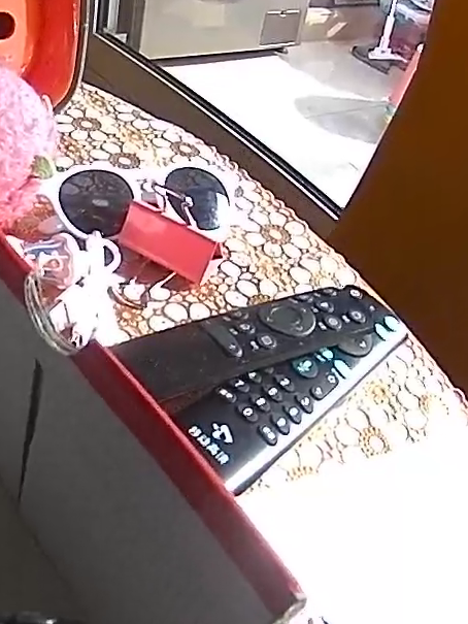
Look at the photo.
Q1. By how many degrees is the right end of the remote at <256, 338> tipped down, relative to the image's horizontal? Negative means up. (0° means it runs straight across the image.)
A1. -19

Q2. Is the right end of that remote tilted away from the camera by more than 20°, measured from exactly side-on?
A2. yes

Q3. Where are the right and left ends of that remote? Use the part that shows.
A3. <387, 291> and <122, 383>

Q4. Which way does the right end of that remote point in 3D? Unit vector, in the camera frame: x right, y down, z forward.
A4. [0.81, -0.26, 0.53]

